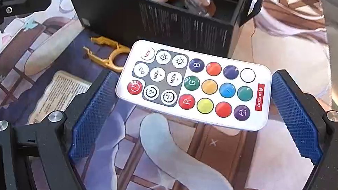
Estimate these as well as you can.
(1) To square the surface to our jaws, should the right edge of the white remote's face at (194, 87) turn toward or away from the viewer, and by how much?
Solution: Turn it away from the viewer by 1°.
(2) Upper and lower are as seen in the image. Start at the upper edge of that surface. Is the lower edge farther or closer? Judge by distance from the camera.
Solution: Closer.
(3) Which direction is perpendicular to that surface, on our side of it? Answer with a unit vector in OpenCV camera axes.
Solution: [-0.12, -0.28, -0.95]
